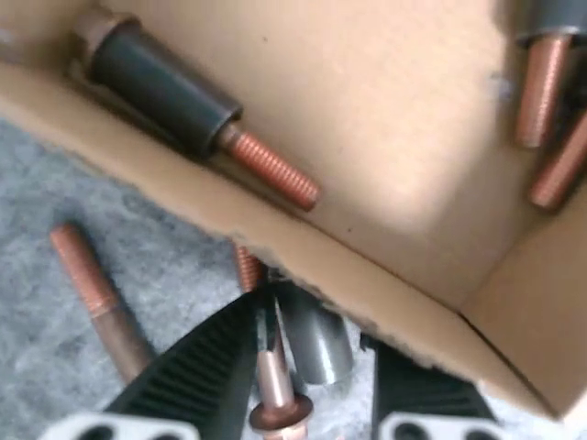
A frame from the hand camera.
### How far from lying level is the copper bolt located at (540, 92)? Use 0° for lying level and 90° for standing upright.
7 deg.

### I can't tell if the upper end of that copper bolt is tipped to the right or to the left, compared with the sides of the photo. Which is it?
Right.

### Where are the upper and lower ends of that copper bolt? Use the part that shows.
(552, 33) and (528, 147)

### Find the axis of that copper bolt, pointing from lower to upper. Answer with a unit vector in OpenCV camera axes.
[0.07, -0.96, -0.27]

